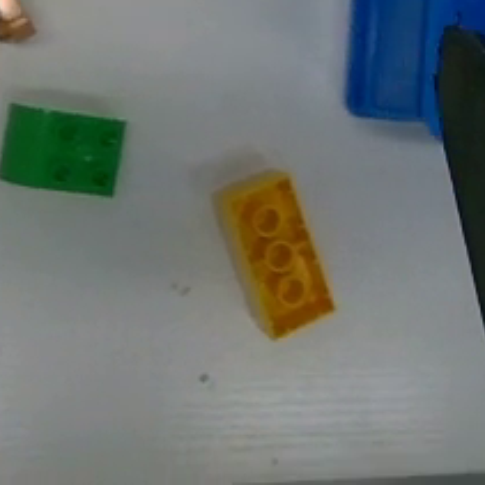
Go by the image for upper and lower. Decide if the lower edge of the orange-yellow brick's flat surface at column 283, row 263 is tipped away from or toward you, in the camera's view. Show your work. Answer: Normal (right, down, forward): [0.34, 0.16, -0.93]
Result: away
